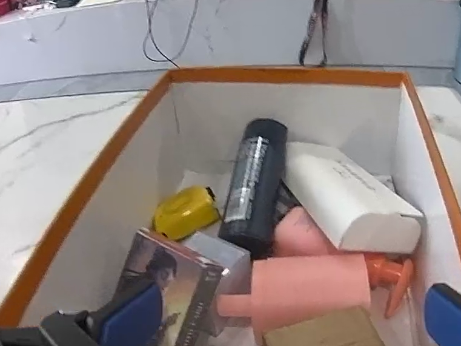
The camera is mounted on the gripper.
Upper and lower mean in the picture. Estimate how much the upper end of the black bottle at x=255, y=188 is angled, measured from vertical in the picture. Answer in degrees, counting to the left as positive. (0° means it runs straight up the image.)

-12

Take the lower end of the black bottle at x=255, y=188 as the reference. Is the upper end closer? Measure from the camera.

no

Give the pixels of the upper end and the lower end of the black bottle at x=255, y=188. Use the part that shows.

x=270, y=119 and x=242, y=257

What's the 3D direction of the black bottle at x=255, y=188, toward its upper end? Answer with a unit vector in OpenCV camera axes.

(0.19, -0.70, 0.69)

